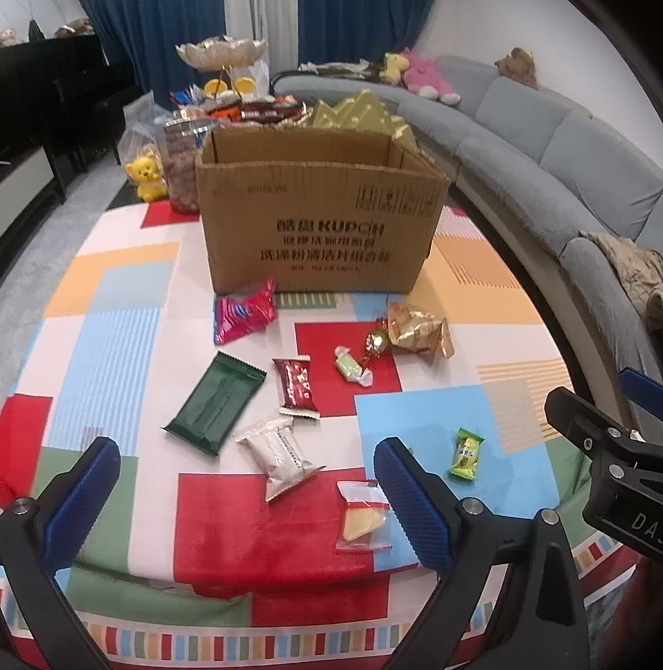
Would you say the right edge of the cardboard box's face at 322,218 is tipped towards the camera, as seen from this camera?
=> No.
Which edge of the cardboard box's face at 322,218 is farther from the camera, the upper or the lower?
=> The lower edge.
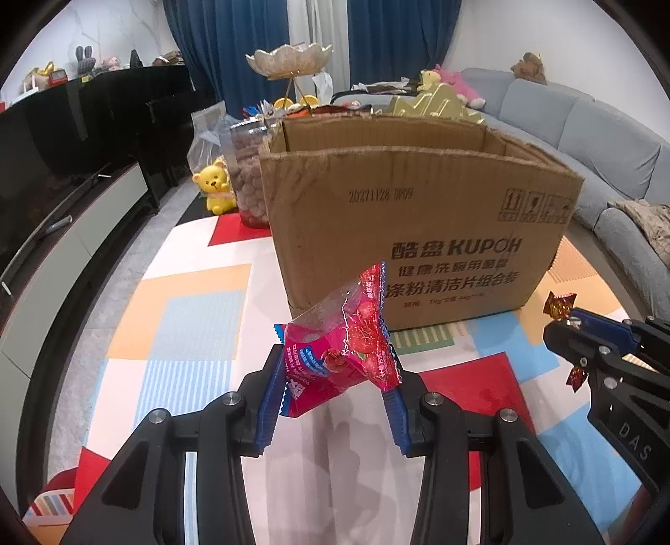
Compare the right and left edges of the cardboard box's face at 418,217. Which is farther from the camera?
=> The right edge.
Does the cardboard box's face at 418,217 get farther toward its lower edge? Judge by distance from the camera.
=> Yes.
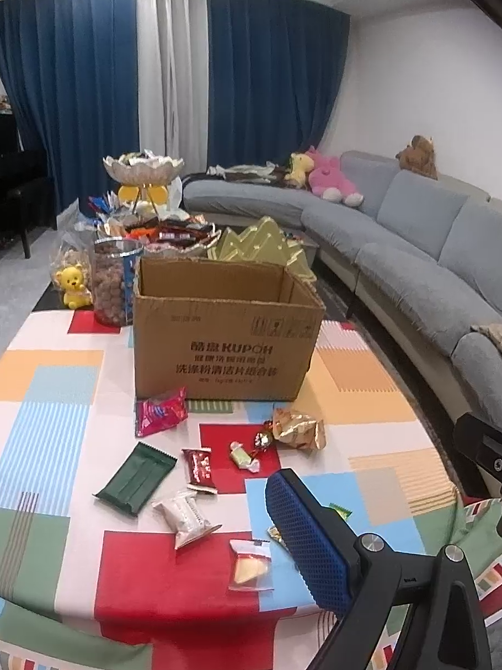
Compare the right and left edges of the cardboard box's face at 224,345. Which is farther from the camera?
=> The right edge.
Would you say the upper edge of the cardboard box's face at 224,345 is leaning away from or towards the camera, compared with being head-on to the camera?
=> Towards the camera.
